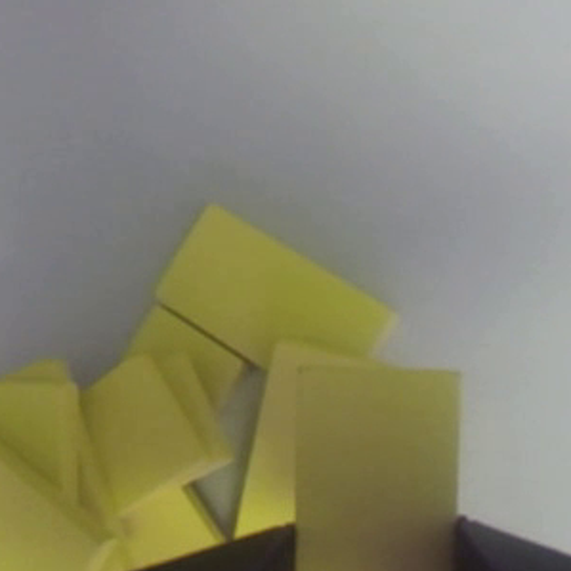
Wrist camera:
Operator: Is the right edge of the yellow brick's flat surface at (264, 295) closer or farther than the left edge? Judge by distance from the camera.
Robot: closer
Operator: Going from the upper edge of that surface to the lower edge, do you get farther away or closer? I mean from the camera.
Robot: closer
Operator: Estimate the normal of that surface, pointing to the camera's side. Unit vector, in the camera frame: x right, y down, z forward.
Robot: x=-0.19, y=-0.16, z=-0.97
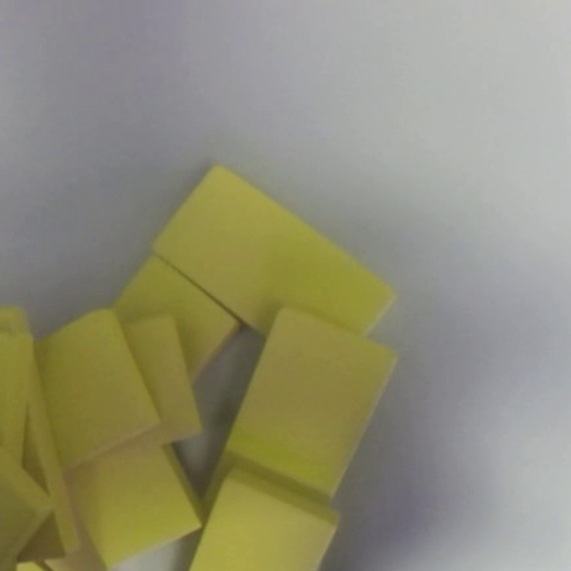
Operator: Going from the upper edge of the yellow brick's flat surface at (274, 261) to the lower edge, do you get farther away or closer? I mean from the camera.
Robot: closer
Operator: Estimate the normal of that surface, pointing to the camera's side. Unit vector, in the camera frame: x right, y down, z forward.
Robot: x=-0.08, y=-0.15, z=-0.99
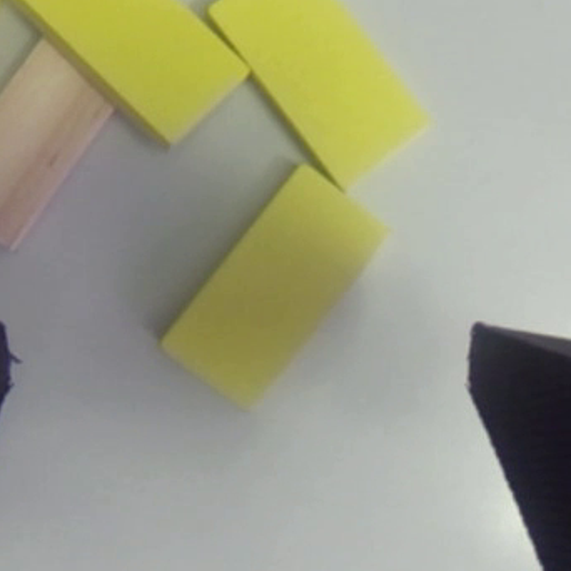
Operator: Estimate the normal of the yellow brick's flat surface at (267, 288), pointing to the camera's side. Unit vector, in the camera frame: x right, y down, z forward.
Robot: x=0.12, y=0.12, z=-0.99
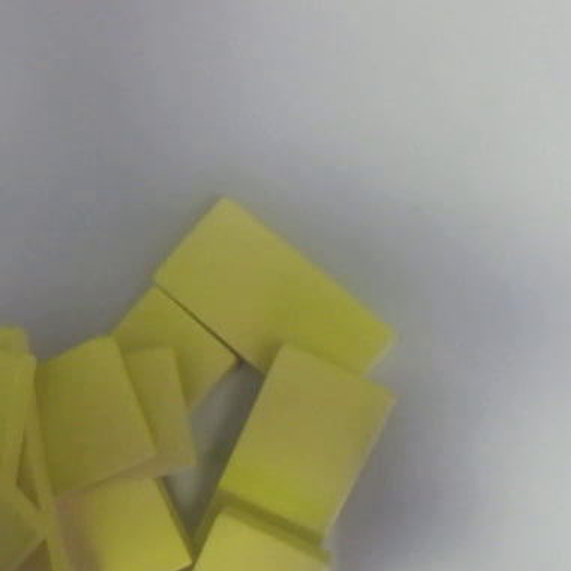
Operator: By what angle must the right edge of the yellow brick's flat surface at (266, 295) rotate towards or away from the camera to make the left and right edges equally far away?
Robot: turn it 4° away from the camera
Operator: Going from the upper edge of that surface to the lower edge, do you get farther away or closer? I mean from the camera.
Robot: closer
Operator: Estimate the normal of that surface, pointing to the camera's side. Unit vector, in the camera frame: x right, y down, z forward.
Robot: x=-0.04, y=-0.21, z=-0.98
